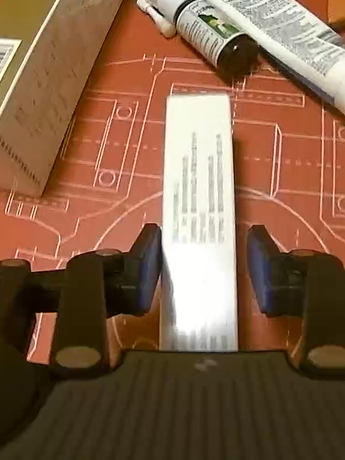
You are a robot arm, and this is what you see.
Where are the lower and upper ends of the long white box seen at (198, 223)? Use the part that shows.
(201, 352) and (195, 92)

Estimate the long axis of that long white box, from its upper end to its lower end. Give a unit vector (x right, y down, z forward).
(0.00, 0.97, -0.23)

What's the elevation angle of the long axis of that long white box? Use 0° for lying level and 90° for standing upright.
1°

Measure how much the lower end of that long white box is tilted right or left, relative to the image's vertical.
1° right

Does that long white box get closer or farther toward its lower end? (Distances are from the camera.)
closer

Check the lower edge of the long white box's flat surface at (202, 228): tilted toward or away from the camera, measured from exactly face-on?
toward

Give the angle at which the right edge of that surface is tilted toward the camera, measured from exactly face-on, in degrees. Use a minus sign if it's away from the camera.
1

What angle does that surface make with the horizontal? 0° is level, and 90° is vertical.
3°

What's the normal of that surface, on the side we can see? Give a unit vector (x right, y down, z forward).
(-0.09, -0.23, -0.97)

